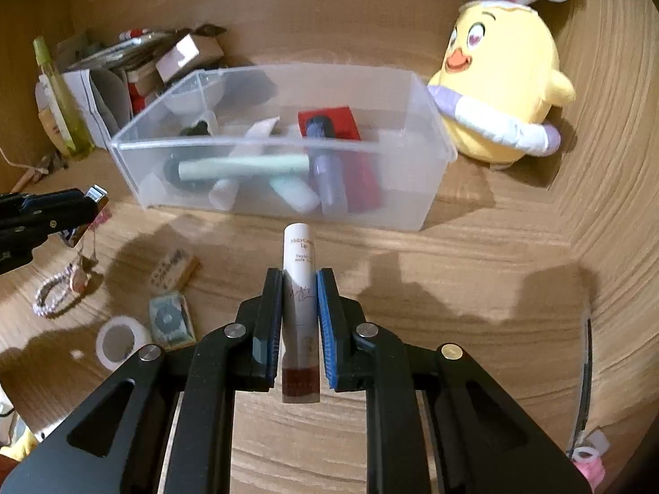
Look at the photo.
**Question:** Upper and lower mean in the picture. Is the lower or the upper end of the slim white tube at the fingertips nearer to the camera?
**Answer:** lower

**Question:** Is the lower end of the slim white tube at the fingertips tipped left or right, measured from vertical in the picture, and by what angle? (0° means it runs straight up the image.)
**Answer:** 2° right

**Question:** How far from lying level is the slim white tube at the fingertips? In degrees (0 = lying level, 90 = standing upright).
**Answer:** 11°

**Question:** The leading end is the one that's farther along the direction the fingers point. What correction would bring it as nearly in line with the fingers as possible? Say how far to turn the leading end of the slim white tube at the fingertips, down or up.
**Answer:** turn it 42° down

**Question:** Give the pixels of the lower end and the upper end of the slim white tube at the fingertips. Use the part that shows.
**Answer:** (303, 403) and (297, 223)

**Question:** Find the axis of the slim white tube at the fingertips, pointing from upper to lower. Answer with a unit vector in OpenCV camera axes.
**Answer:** x=0.09, y=0.90, z=-0.42

